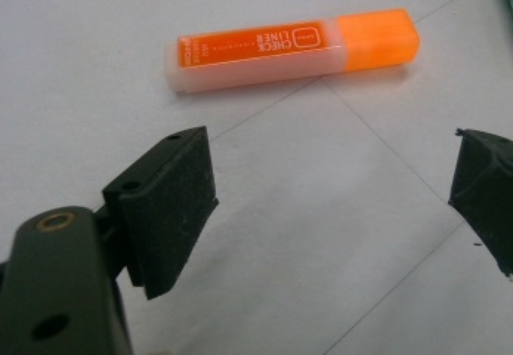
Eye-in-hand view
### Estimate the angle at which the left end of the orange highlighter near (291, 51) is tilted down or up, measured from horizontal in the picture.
8° down

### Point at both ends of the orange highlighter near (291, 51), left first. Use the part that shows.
(164, 70) and (419, 34)

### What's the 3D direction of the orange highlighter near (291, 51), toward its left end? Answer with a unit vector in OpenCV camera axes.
(-0.98, 0.18, 0.06)

